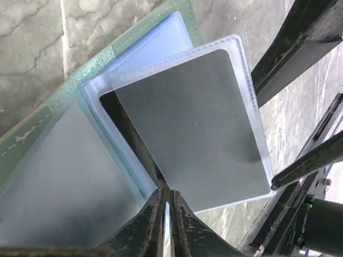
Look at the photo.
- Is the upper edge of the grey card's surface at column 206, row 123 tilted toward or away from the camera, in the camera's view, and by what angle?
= Toward by 36 deg
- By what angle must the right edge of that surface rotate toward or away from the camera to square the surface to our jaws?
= Turn it away from the camera by 1 deg
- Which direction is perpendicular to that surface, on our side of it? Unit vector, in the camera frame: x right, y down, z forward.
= x=-0.03, y=0.60, z=-0.80
